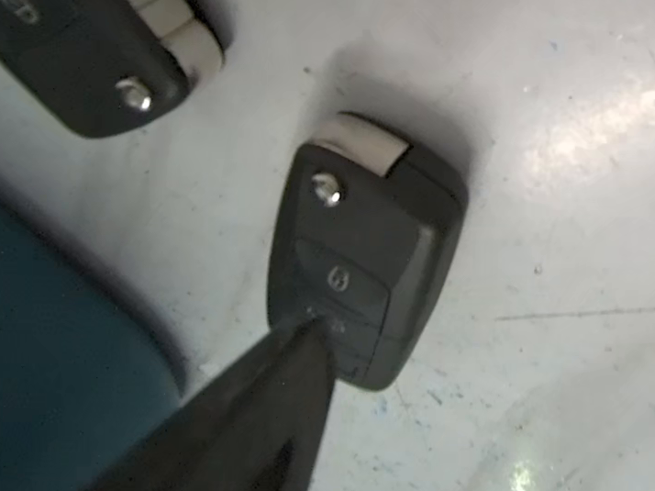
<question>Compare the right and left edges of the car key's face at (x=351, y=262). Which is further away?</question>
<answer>left</answer>
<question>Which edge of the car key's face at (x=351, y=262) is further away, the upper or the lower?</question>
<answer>lower</answer>
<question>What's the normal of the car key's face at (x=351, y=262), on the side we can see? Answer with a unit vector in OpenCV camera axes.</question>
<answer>[-0.54, 0.65, -0.54]</answer>
